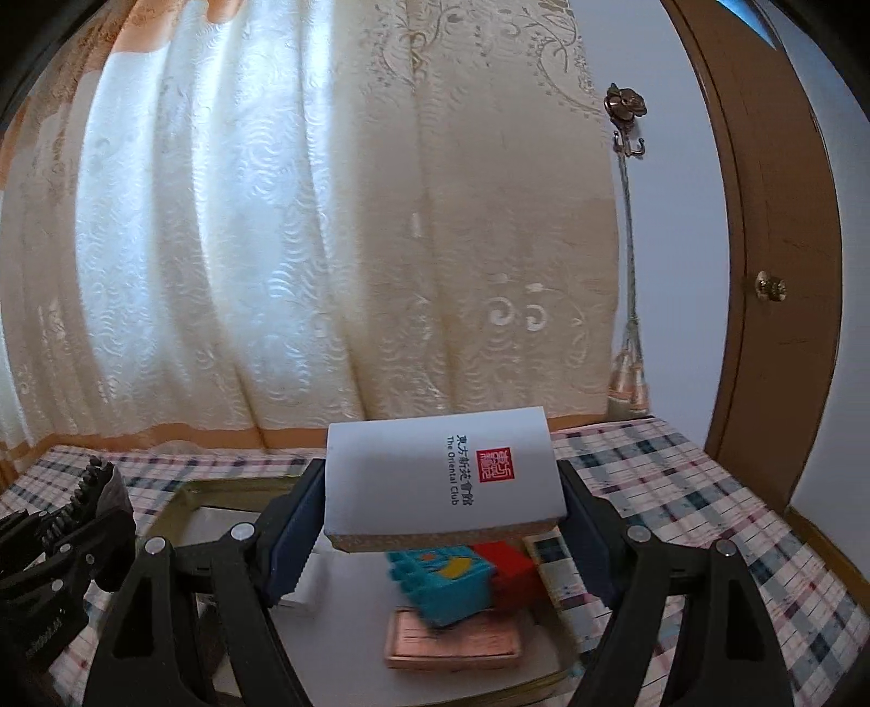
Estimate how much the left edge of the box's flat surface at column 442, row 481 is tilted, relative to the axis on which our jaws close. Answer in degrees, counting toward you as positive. -6
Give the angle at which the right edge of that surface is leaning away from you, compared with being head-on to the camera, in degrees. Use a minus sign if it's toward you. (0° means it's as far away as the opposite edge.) -5
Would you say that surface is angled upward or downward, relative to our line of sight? Up
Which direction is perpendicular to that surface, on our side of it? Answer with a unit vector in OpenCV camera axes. [-0.10, -0.67, -0.74]
